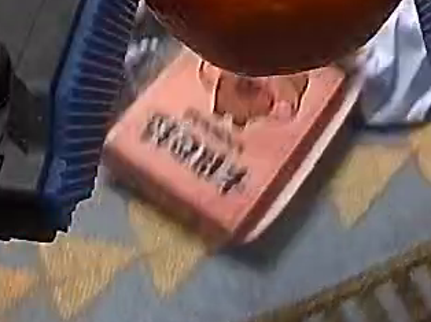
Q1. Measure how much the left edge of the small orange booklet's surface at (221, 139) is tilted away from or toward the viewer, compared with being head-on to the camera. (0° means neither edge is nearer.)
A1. Toward by 9°.

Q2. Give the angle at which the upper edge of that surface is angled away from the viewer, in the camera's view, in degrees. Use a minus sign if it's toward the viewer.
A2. 18

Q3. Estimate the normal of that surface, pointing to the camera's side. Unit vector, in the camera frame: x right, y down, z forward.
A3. (0.15, -0.28, -0.95)

